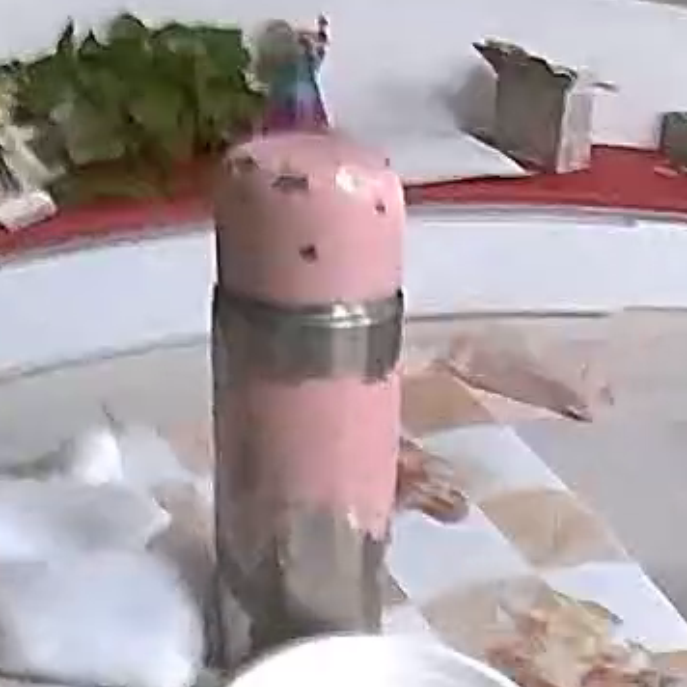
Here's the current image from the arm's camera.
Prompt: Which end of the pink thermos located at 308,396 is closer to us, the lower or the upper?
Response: upper

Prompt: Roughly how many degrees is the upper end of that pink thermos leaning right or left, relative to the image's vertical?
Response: right by 2 deg

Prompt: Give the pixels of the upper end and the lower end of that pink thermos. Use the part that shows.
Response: 314,131 and 298,665

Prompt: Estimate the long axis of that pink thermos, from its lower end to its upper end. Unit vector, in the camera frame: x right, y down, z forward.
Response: x=0.06, y=-0.91, z=-0.41

